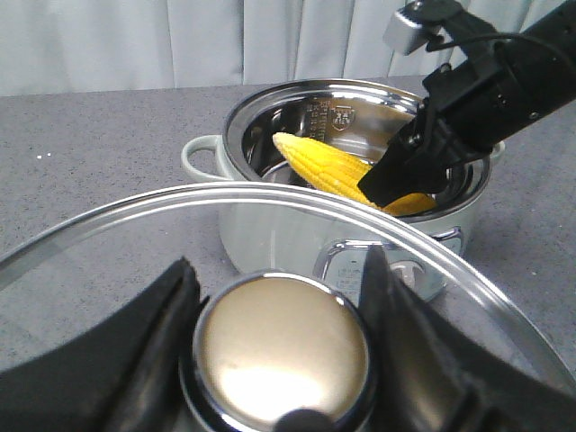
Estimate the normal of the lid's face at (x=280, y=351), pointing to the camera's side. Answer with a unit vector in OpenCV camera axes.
[0.08, -0.73, -0.67]

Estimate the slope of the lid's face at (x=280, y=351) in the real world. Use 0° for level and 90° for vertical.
1 degree

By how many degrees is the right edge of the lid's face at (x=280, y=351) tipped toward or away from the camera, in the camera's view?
Away by 4 degrees

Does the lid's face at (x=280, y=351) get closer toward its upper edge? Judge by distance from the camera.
No

